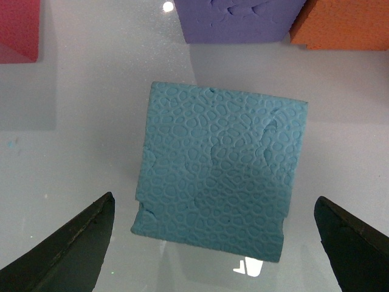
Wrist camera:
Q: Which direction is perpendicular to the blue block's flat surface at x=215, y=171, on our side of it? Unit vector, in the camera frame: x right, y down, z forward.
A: (-0.08, -0.06, -0.99)
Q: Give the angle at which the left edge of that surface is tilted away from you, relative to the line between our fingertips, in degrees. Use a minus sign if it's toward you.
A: 5
